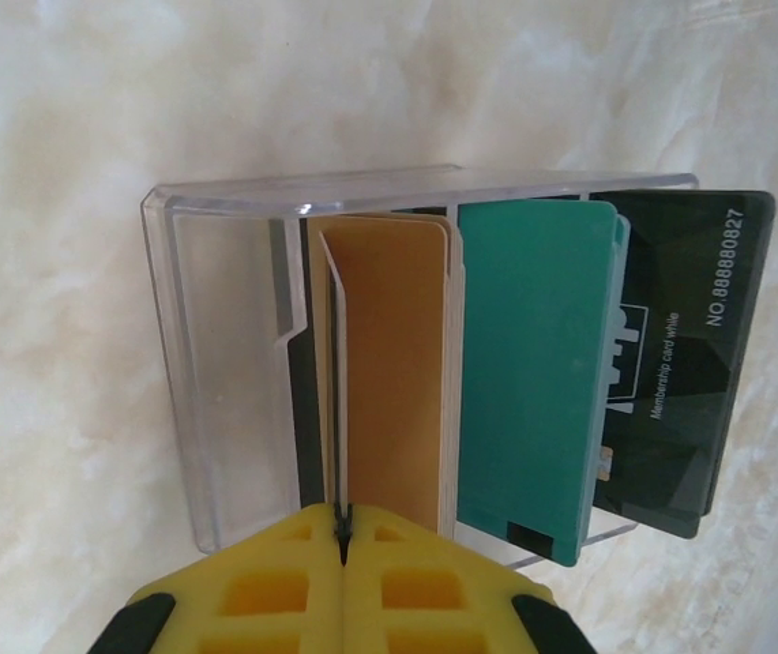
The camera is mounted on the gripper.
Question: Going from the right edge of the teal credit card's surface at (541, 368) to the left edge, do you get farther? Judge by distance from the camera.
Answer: yes

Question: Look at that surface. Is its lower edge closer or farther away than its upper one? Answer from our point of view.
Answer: farther away

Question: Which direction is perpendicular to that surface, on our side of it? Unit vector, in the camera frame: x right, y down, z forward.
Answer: x=-0.52, y=0.30, z=-0.80

